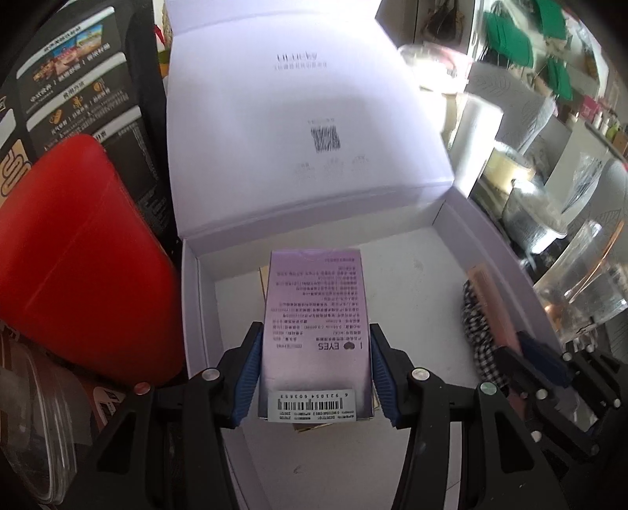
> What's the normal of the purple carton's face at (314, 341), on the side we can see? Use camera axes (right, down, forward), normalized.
[0.00, -0.59, -0.80]
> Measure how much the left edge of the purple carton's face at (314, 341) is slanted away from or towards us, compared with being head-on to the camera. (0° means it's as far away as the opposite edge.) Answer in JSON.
{"direction": "towards", "degrees": 1}
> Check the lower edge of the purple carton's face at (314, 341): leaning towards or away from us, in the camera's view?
towards
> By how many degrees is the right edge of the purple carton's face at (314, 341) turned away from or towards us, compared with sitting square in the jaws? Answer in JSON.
{"direction": "towards", "degrees": 1}
